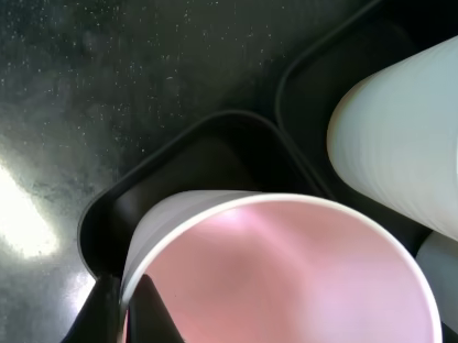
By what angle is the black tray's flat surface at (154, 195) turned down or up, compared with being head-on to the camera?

5 deg down

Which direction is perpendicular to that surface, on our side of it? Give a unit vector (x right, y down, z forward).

x=0.28, y=0.03, z=-0.96

